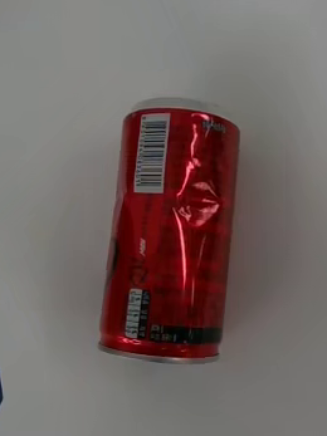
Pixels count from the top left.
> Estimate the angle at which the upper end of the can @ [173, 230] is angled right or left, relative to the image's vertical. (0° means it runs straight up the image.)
right by 5°
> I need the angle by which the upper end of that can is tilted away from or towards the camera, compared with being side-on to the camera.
away from the camera by 6°
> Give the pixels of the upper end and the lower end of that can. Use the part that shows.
[186, 100] and [161, 360]
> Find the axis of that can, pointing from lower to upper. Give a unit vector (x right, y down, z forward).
(0.10, -0.99, 0.12)
